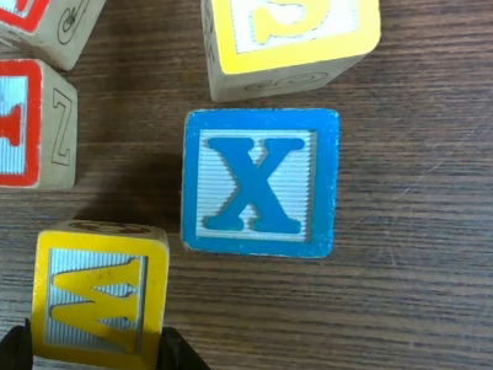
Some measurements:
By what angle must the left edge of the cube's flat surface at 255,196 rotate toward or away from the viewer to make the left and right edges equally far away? Turn it away from the viewer by 8°.
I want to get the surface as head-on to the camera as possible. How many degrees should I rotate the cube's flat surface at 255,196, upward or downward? Turn it up by 3°.
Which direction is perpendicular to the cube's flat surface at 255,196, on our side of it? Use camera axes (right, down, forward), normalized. x=0.12, y=0.02, z=-0.99
